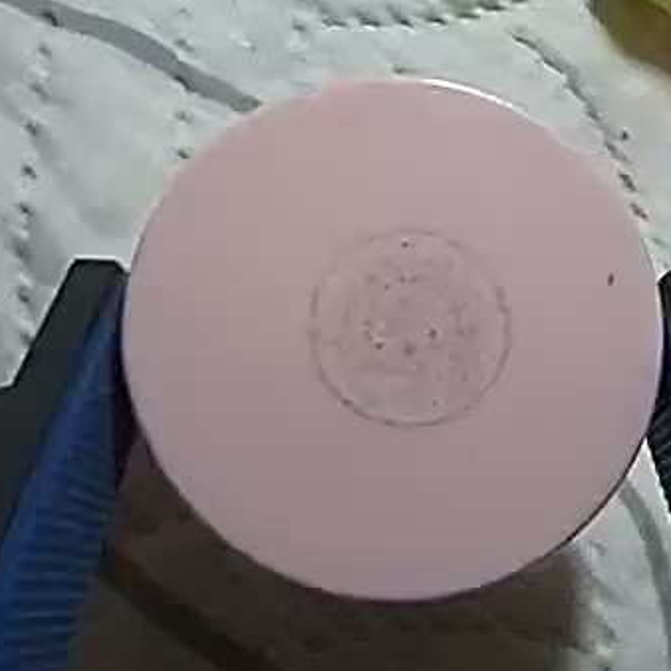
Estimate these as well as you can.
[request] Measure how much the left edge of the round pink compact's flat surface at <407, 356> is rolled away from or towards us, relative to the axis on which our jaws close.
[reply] towards by 3°
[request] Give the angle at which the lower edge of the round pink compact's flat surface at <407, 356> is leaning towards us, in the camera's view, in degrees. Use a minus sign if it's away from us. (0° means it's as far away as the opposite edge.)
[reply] 7
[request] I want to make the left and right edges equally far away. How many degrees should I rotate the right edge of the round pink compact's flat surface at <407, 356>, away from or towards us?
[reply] turn it towards us by 6°
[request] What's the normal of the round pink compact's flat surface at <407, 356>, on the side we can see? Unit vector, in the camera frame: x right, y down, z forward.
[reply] (0.04, -0.14, -0.99)
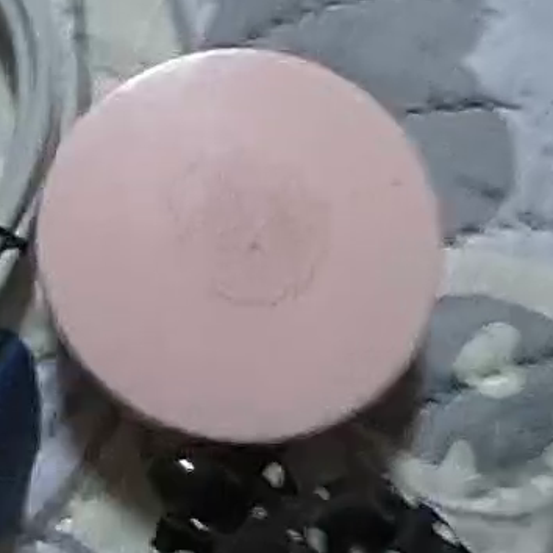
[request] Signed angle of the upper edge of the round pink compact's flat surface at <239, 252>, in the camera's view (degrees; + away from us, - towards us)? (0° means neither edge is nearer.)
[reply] 14
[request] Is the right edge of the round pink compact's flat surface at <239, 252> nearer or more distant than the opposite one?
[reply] more distant
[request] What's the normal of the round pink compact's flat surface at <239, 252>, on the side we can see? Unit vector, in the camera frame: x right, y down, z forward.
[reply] (0.20, -0.21, -0.96)
